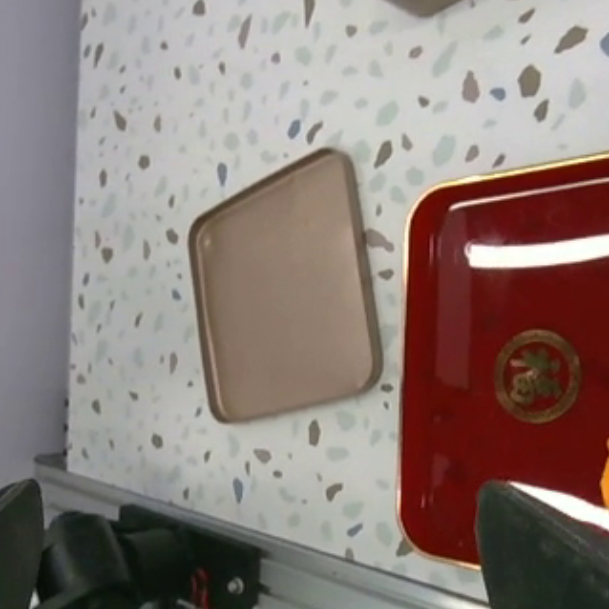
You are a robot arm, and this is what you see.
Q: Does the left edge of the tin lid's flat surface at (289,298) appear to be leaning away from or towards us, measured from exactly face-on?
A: Away.
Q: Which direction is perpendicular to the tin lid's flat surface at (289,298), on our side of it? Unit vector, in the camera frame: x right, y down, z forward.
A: (-0.69, -0.07, -0.72)
